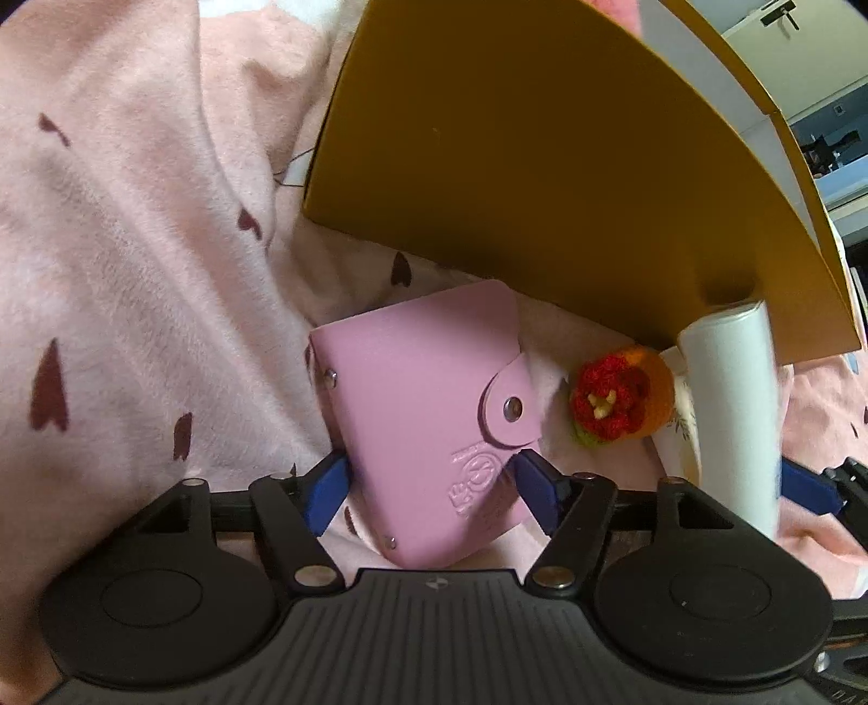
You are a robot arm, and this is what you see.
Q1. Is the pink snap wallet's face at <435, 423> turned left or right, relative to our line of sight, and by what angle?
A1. Right by 23 degrees.

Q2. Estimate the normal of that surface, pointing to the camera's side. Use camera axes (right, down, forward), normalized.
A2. x=0.38, y=-0.03, z=-0.93

